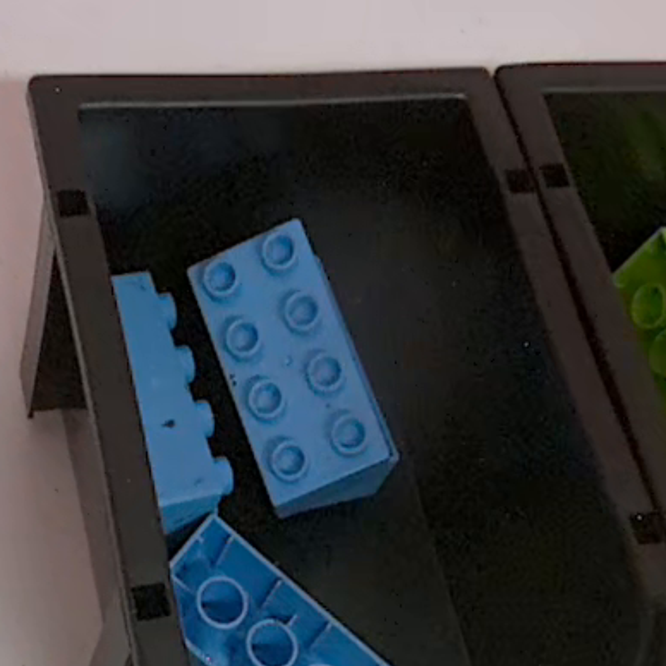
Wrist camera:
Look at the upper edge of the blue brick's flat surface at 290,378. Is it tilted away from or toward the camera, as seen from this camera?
Away.
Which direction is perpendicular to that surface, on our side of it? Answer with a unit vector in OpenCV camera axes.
x=0.04, y=-0.36, z=-0.93
